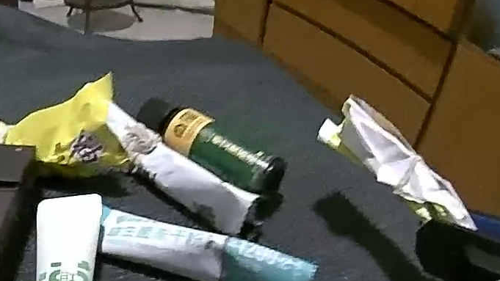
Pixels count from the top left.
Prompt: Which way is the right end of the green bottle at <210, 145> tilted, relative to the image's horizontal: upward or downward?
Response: Down

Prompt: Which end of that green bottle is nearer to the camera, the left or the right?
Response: Right

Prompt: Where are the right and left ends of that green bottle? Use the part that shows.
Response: <277, 189> and <142, 104>

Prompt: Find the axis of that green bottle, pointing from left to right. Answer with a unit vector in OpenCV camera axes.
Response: x=0.80, y=0.47, z=-0.38

